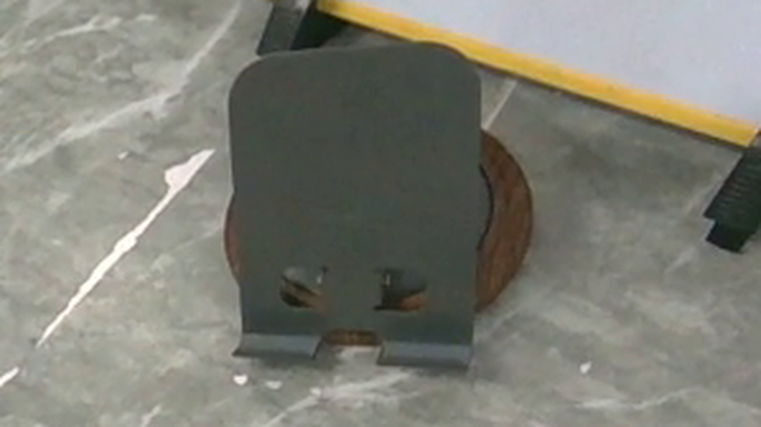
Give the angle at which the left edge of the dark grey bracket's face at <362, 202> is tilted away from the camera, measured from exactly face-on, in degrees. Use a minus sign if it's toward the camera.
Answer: 8
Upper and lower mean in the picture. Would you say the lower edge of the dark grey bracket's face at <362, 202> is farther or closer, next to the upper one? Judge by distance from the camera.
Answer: Farther.
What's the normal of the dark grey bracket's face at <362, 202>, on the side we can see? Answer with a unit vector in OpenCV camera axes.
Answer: (-0.12, 0.41, -0.91)
